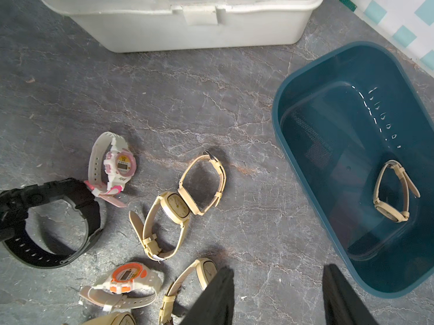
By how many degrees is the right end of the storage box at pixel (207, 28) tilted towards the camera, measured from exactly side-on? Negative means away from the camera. 3
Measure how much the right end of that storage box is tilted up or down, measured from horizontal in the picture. 1 degree up.
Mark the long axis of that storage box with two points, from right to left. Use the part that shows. (319, 26) and (58, 32)
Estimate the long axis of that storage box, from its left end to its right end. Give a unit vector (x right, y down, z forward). (0.98, -0.15, -0.10)
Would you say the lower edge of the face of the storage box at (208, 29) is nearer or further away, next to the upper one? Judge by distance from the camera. Further away.
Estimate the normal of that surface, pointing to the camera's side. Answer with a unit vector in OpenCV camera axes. (0.14, 0.99, -0.03)
